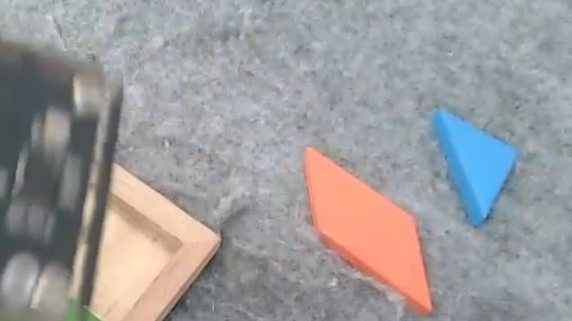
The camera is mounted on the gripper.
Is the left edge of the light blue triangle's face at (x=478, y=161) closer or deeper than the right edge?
Closer

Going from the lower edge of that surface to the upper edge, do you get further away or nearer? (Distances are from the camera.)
Further away

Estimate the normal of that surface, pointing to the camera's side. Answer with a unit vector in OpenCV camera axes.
(0.21, -0.50, -0.84)

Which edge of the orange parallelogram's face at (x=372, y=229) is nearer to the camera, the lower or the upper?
The lower edge

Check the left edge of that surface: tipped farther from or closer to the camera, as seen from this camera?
Closer to the camera

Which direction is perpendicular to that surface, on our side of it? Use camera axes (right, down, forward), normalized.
(0.15, -0.47, -0.87)

